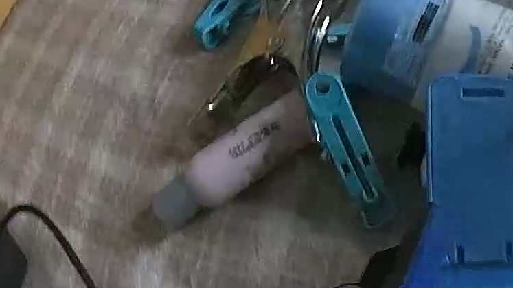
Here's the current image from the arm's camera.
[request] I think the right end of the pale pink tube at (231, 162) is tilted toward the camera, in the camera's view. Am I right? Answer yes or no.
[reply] yes
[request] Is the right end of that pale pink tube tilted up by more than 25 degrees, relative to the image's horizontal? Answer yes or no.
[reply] yes
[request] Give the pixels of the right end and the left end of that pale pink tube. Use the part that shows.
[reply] (308, 107) and (157, 219)
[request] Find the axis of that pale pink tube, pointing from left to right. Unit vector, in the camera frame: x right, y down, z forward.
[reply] (0.82, -0.55, -0.16)
